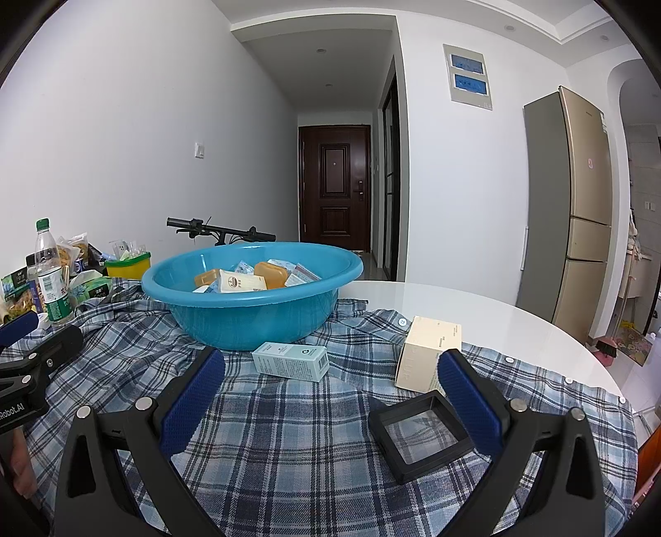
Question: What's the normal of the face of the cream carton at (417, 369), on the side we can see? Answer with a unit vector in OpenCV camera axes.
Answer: (-0.45, 0.27, -0.85)

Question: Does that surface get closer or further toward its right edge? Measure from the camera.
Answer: closer

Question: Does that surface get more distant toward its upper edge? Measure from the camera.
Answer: no

